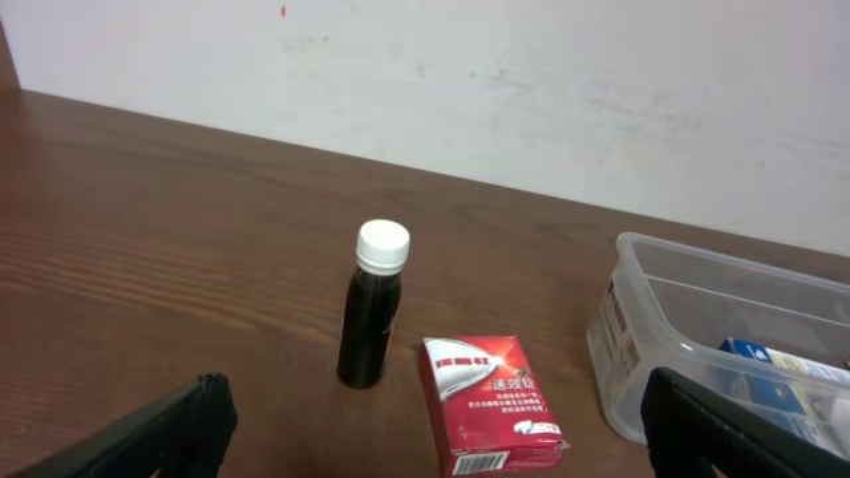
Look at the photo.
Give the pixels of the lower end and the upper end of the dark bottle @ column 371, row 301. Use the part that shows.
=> column 354, row 387 and column 387, row 220
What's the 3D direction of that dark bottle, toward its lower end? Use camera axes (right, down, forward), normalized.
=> [-0.22, 0.87, 0.44]
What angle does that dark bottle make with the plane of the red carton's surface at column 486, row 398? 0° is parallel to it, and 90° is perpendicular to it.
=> 83 deg
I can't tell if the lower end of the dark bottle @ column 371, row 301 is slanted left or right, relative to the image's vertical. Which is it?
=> left
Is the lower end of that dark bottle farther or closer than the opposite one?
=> farther
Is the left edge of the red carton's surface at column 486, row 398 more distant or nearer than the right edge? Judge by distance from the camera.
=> nearer
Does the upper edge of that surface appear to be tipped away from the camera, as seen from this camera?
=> yes
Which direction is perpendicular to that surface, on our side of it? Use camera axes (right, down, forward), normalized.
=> [0.13, -0.84, -0.52]
